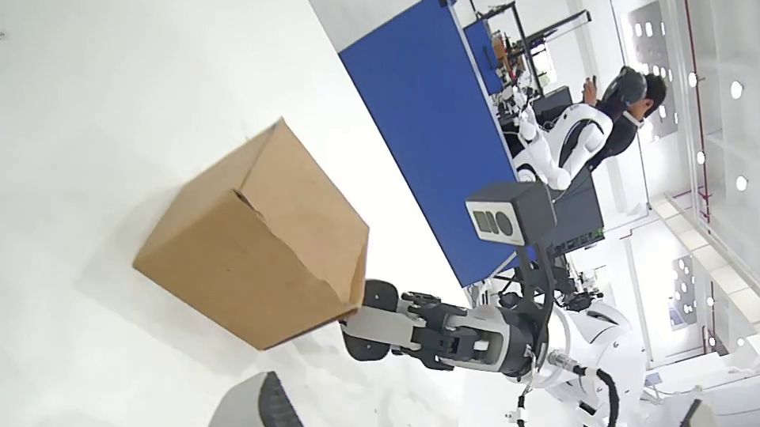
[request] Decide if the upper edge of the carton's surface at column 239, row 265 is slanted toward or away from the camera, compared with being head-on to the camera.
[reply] Toward.
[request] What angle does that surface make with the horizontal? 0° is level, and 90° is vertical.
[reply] 89 degrees.
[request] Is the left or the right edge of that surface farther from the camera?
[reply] Left.
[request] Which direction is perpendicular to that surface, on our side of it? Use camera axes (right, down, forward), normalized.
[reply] [-0.11, 0.52, -0.85]
